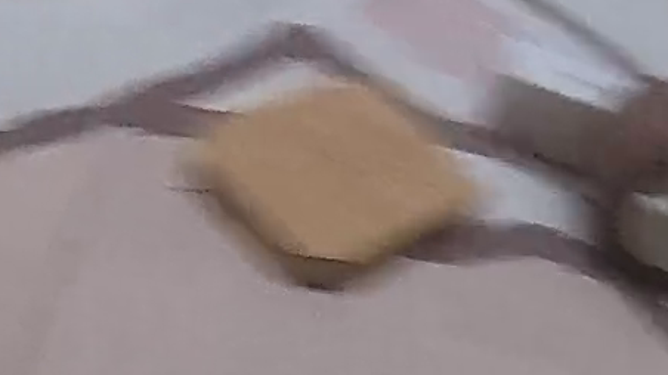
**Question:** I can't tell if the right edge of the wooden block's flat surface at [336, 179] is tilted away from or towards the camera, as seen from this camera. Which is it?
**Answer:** Away

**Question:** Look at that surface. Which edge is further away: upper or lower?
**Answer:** Upper

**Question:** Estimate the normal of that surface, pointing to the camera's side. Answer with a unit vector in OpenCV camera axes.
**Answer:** x=0.30, y=-0.70, z=-0.65

